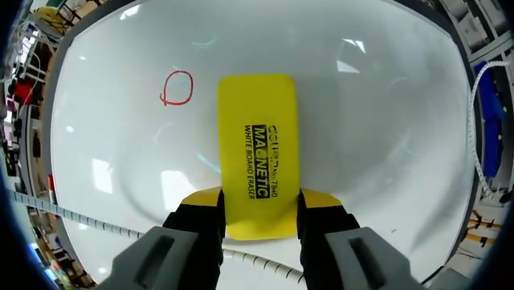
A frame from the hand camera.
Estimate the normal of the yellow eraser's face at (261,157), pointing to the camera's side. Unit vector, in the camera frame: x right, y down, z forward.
x=0.05, y=0.04, z=-1.00

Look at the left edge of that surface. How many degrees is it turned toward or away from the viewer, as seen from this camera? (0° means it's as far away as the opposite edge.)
toward by 4°

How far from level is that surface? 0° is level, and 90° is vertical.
5°

